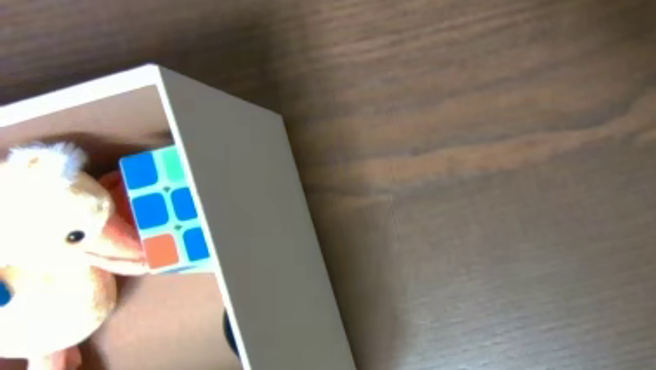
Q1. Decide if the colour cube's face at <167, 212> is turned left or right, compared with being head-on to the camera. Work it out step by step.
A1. Normal (right, down, forward): (-0.30, -0.10, -0.95)
Result: Left.

